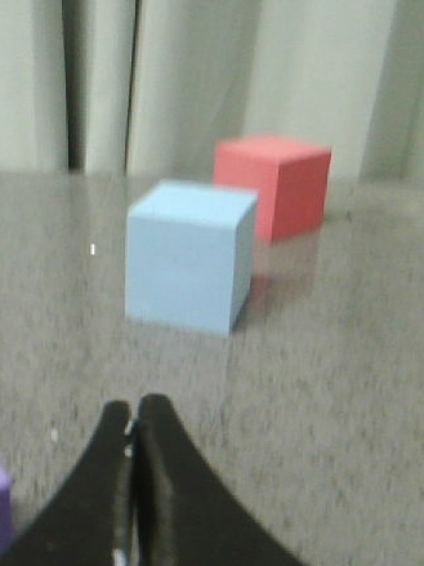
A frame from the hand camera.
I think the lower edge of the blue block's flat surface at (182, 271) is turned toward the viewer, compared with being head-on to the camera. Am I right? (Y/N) N
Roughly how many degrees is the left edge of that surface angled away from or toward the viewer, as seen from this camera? Away by 17 degrees
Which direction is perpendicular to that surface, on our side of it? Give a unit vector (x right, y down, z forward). x=-0.24, y=0.37, z=-0.90
